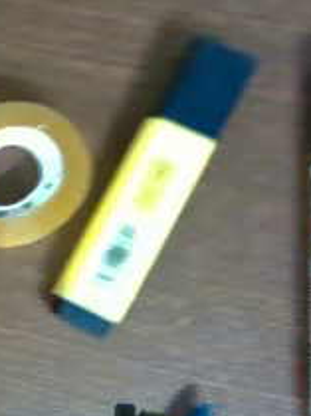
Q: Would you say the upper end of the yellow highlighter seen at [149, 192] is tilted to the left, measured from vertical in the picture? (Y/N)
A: N
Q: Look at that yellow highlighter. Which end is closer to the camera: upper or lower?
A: the lower end
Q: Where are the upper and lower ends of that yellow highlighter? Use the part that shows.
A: [233, 46] and [74, 324]
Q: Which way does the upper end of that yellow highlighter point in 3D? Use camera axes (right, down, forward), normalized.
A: (0.45, -0.88, 0.16)
